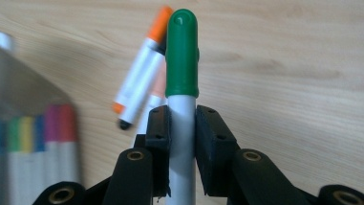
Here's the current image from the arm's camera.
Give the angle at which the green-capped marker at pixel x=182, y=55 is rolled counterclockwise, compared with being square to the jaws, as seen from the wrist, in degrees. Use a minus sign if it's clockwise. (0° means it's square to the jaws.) 0
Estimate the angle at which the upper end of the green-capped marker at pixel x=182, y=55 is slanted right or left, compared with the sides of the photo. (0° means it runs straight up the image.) 0°
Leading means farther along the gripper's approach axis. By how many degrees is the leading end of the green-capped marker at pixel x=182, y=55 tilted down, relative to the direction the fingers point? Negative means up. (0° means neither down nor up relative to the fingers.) -74
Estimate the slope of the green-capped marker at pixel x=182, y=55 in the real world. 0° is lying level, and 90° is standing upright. 18°
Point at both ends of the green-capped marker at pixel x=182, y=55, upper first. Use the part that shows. x=182, y=9 and x=182, y=98
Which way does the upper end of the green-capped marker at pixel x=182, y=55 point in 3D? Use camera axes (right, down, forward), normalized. x=0.00, y=-1.00, z=0.03
